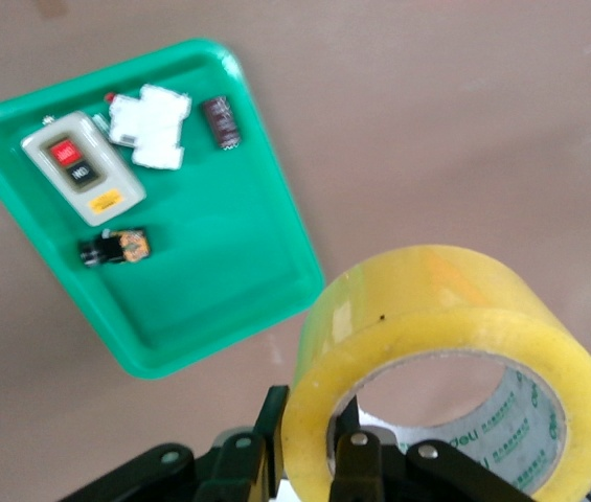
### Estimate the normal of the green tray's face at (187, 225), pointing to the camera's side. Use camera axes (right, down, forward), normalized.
[0.23, 0.32, -0.92]

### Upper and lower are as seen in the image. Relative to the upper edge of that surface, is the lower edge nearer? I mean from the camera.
nope

